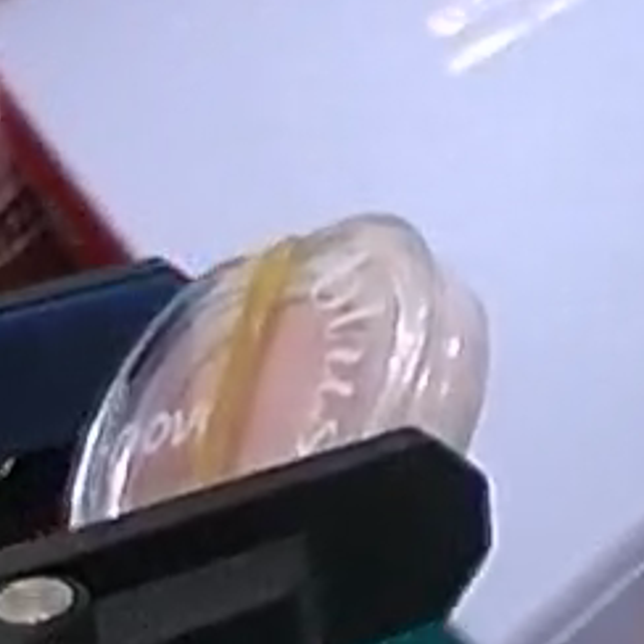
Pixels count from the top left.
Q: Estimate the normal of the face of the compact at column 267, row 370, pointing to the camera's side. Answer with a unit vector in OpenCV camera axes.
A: [-0.64, -0.51, -0.58]
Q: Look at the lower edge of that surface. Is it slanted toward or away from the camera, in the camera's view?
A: Toward.
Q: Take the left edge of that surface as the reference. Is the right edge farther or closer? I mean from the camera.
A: Closer.
